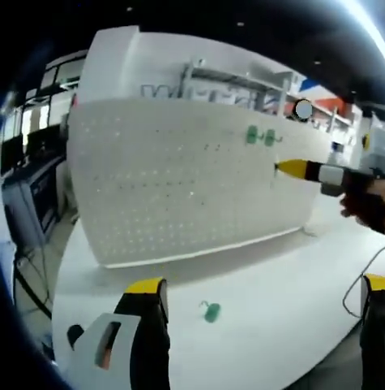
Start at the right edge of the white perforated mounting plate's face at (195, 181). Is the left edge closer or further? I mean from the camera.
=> Closer.
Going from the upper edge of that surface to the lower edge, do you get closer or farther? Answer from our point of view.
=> Farther.
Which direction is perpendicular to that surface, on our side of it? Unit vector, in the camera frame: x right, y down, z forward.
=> (0.23, 0.41, -0.88)
